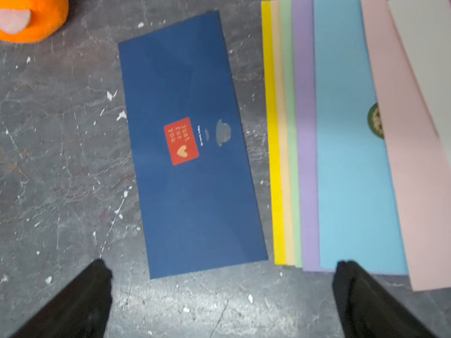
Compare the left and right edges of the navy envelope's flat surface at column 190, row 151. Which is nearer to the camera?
Right.
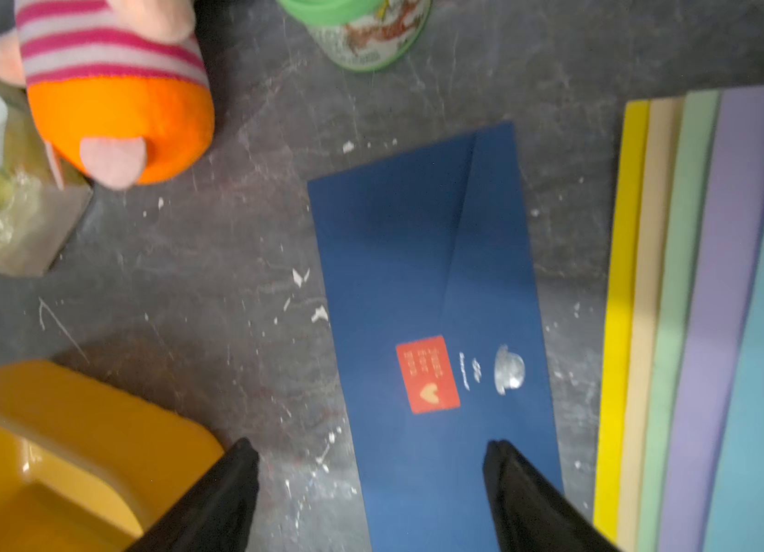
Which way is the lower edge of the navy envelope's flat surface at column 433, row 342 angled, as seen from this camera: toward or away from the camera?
Away.
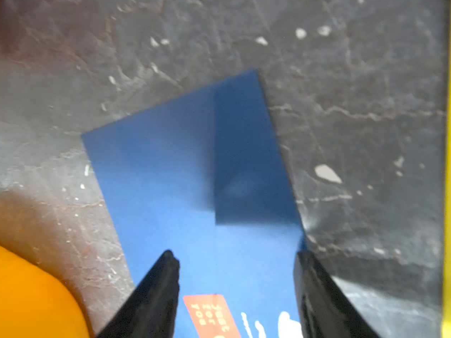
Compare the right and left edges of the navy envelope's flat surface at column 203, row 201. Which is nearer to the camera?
Right.
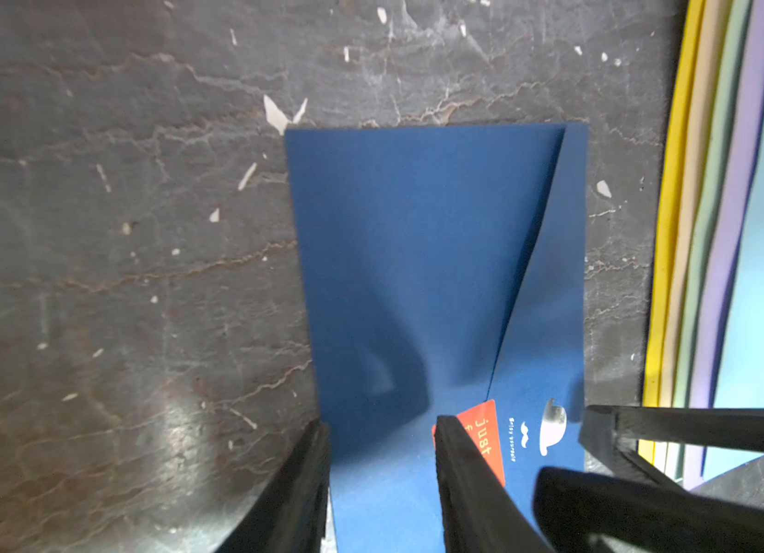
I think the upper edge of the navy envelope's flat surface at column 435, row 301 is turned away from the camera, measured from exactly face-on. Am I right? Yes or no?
No.
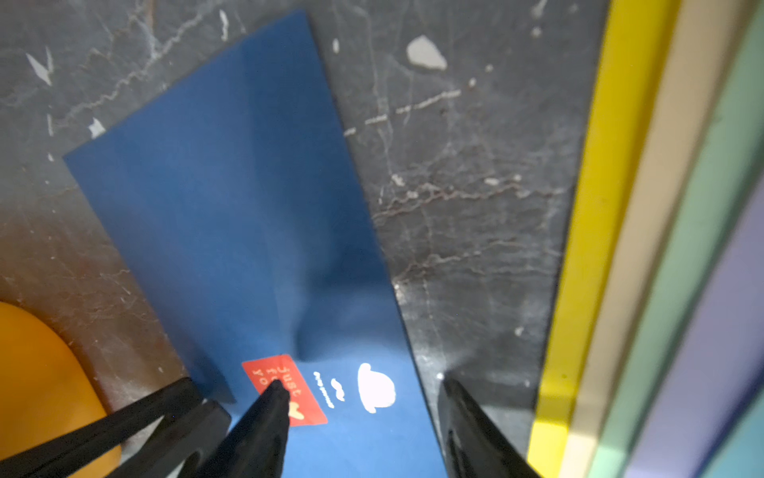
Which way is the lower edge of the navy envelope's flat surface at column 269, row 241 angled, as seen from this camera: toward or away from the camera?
Away.
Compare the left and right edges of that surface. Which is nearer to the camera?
Right.
